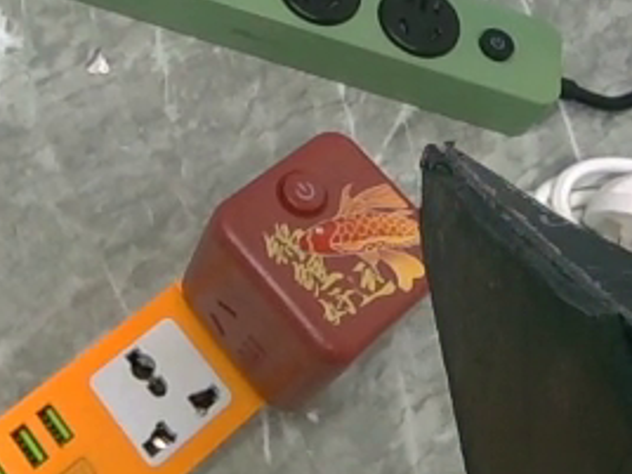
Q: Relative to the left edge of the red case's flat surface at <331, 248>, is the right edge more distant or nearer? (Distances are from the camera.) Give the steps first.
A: Normal (right, down, forward): (0.28, -0.39, -0.88)
Result: more distant
